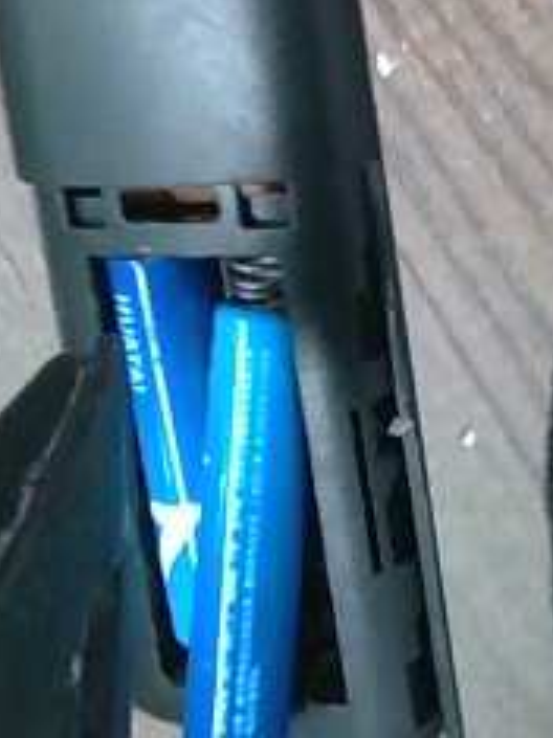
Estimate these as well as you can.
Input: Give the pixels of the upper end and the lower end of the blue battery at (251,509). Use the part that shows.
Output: (254,306) and (247,737)
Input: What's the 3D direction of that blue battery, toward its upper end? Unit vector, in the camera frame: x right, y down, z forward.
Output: [0.01, -0.94, -0.33]
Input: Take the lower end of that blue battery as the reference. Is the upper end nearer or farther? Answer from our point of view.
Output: Nearer
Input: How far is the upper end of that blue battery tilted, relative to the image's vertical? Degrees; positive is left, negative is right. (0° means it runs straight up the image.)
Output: -1
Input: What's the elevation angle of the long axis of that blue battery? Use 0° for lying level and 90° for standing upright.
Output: 6°
